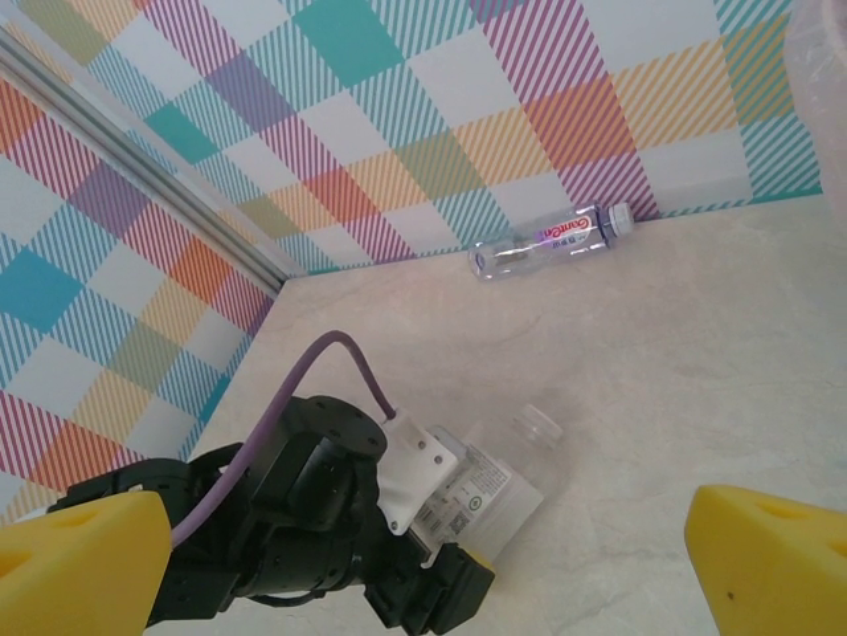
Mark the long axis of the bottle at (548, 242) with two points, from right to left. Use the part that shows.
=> (632, 214) and (471, 267)
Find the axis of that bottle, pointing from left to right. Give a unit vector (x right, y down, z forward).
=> (0.68, -0.18, -0.71)
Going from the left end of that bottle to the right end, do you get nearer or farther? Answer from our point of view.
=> Nearer.
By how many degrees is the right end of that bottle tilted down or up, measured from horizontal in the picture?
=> 18 degrees up.
